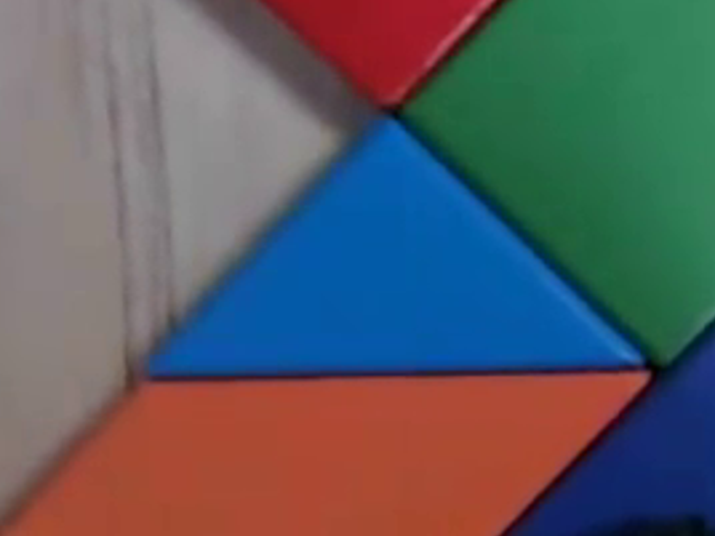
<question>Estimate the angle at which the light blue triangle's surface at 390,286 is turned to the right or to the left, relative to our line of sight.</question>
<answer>left by 11 degrees</answer>
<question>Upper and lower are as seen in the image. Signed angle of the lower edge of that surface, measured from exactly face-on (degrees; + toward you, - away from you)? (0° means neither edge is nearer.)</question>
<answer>-6</answer>
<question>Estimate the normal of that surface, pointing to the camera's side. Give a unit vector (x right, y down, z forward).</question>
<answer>[-0.21, 0.09, -0.97]</answer>
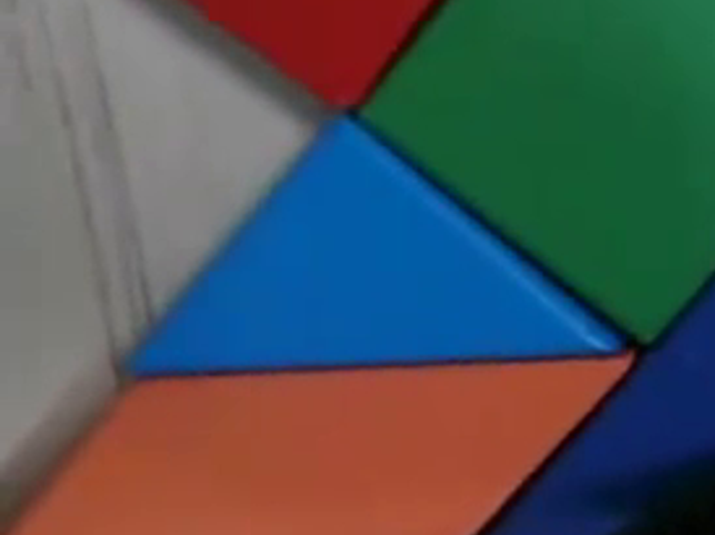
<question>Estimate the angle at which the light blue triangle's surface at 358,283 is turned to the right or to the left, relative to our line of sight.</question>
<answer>left by 18 degrees</answer>
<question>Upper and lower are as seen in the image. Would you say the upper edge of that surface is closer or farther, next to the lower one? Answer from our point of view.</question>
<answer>closer</answer>
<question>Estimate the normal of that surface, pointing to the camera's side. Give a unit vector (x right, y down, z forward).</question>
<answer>[-0.30, 0.27, -0.91]</answer>
